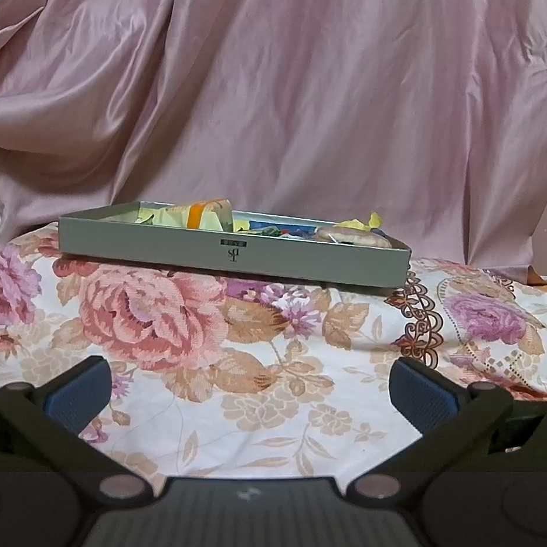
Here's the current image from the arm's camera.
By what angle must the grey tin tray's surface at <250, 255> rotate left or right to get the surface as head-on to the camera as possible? Turn it 6° right.
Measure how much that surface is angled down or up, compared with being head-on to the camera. 18° down.
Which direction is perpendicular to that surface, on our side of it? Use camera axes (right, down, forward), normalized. (-0.05, 0.35, -0.93)
